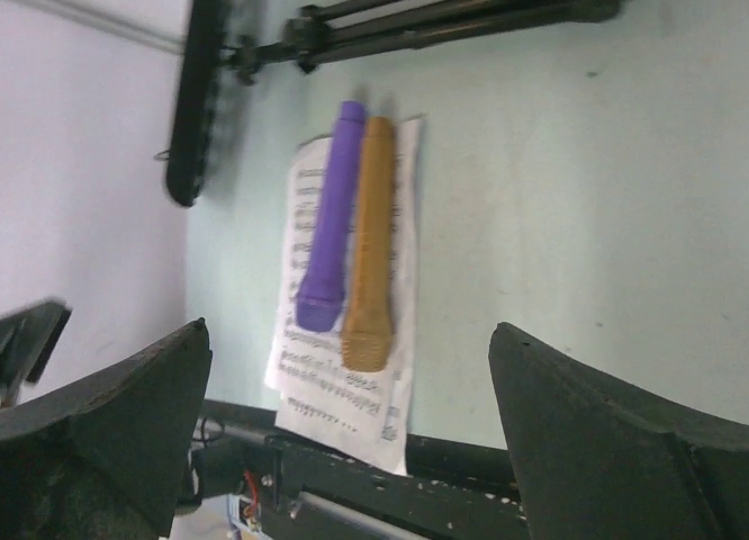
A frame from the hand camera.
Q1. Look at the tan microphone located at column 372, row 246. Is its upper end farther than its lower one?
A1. yes

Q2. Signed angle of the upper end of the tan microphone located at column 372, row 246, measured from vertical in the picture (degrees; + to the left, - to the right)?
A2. -3

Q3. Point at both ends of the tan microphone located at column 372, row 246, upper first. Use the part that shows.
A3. column 379, row 117 and column 366, row 372

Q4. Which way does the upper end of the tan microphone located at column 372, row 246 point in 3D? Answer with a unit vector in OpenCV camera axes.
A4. [0.05, -0.99, 0.13]

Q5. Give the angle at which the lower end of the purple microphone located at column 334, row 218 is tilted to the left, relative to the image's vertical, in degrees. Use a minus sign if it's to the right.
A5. 9

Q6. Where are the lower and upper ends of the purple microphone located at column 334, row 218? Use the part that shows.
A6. column 316, row 331 and column 352, row 101

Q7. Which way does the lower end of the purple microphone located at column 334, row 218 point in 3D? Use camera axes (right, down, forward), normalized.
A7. [-0.15, 0.99, 0.00]

